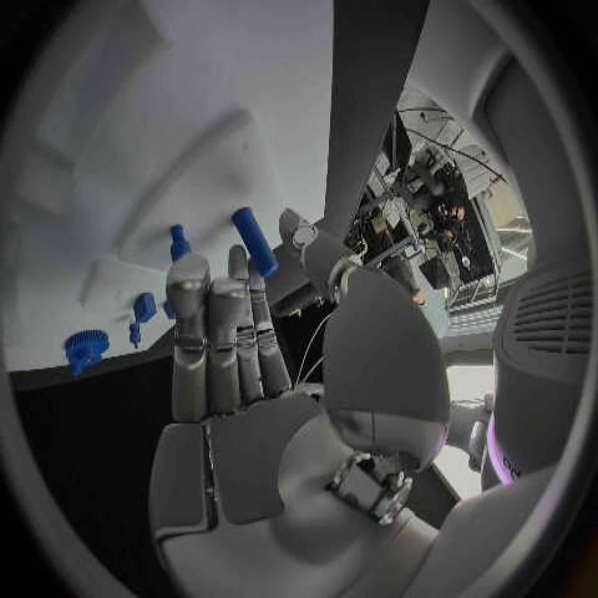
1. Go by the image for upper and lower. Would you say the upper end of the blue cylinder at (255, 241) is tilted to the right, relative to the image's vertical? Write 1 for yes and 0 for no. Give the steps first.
Ends: upper (239, 209); lower (271, 274)
Result: 0
